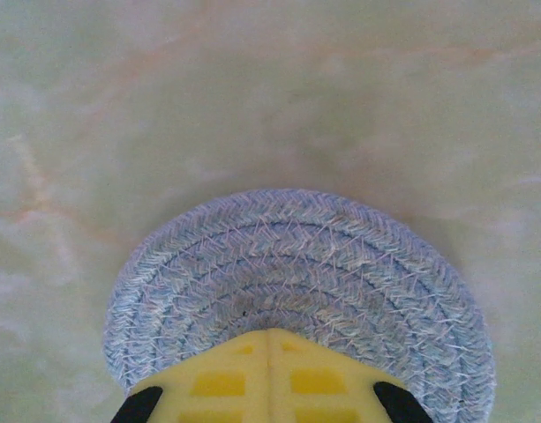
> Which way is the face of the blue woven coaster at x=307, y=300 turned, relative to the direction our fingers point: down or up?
Up
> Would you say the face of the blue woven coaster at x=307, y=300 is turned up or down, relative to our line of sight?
Down
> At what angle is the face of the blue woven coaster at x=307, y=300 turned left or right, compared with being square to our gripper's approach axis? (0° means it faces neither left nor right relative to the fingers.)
7 degrees left
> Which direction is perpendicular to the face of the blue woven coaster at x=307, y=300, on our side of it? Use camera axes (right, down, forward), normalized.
x=-0.10, y=0.24, z=-0.97
